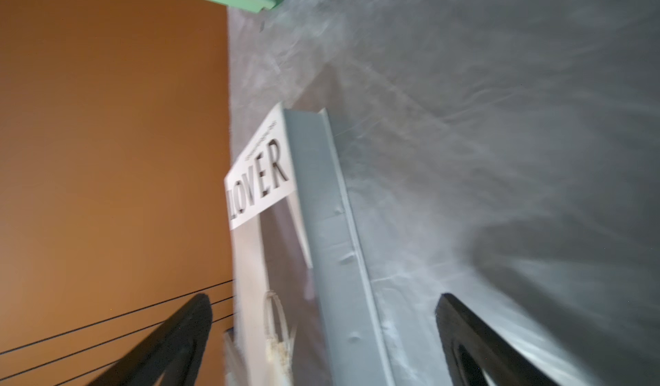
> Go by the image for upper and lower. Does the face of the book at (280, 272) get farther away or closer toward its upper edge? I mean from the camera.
Closer
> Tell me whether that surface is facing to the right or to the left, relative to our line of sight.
To the left
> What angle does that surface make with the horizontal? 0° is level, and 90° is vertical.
1 deg
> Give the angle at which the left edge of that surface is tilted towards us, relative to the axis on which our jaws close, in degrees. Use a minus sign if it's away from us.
-53
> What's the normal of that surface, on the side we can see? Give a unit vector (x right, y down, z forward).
x=-0.77, y=0.10, z=-0.63
